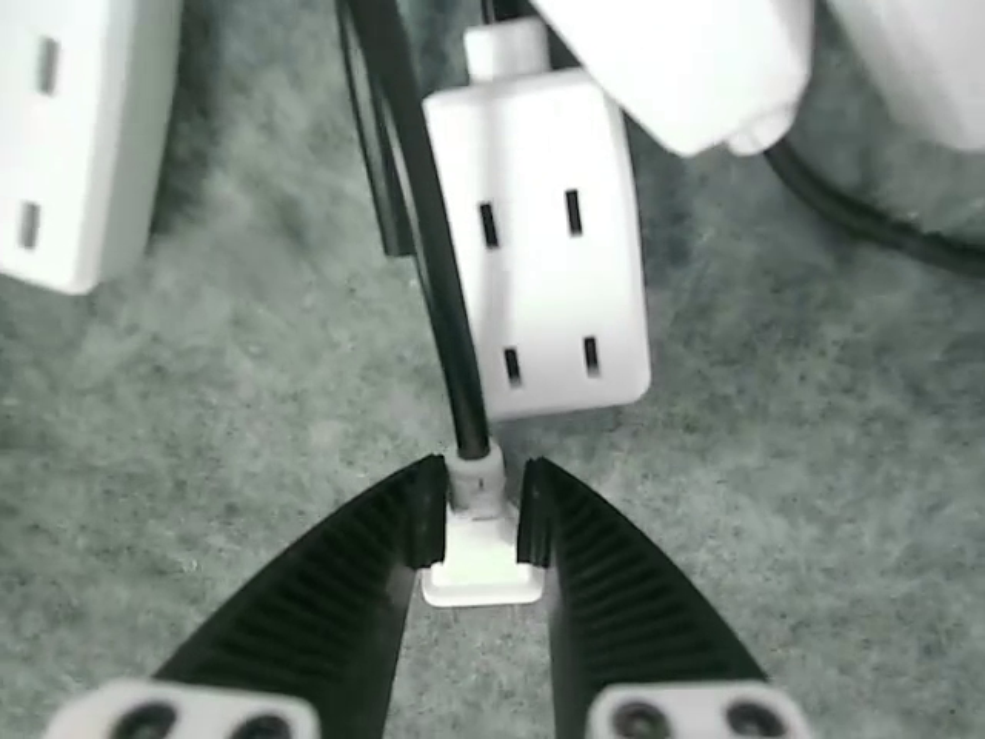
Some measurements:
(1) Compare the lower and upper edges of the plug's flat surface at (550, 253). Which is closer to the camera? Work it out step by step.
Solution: Normal (right, down, forward): (-0.02, 0.36, -0.93)
Result: the upper edge
